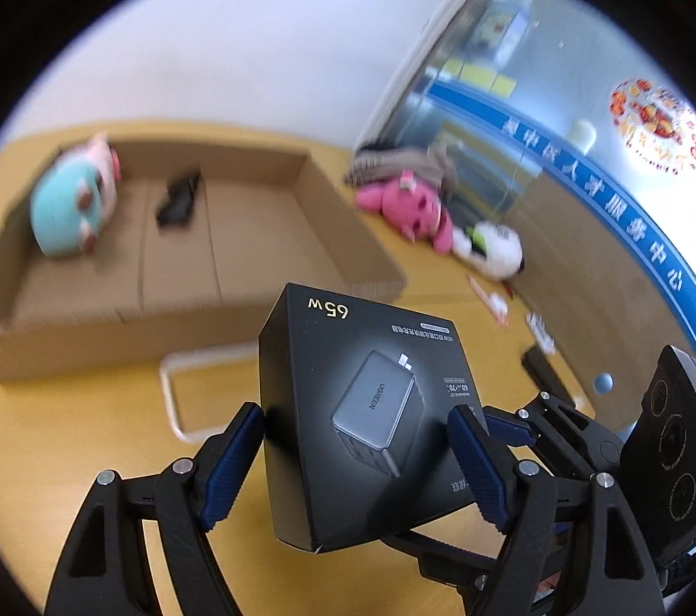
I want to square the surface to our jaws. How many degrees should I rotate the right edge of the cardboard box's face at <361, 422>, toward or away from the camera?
turn it toward the camera by 28°
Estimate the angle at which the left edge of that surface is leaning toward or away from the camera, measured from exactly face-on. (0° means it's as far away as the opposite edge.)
toward by 30°
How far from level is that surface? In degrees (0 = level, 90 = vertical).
10°
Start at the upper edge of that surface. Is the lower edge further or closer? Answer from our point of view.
closer
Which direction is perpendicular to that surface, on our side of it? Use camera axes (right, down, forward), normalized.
x=0.46, y=-0.51, z=-0.72
